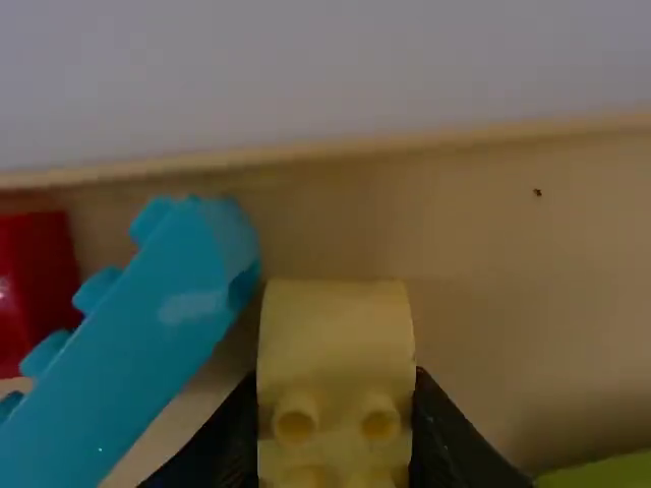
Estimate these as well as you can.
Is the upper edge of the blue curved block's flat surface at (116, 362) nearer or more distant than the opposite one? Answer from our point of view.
nearer
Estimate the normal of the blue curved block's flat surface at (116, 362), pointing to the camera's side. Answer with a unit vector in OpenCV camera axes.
x=0.04, y=0.12, z=-0.99
